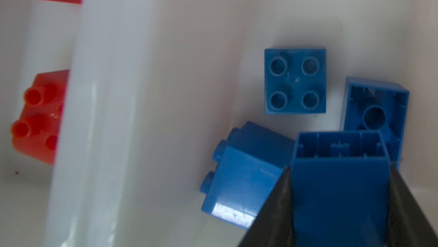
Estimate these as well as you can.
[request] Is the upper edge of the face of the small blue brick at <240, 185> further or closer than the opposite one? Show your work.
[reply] Normal (right, down, forward): (-0.39, 0.30, -0.87)
Result: closer
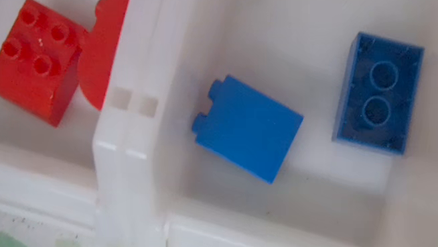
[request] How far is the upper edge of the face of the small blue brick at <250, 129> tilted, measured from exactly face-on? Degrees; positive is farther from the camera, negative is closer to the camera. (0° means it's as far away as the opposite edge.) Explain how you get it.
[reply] Normal (right, down, forward): (-0.12, 0.08, -0.99)
Result: -5
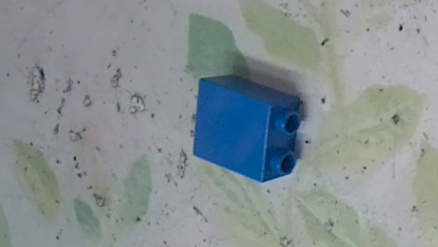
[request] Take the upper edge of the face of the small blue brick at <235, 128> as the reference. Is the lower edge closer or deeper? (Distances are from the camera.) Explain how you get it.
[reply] Normal (right, down, forward): (-0.77, 0.12, -0.63)
Result: deeper
